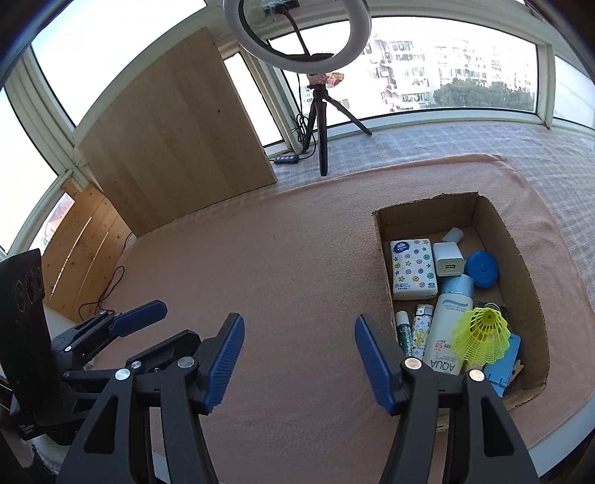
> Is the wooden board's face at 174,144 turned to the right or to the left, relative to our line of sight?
To the left.
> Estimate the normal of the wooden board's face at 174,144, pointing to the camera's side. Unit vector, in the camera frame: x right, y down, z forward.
x=-0.08, y=0.65, z=-0.76
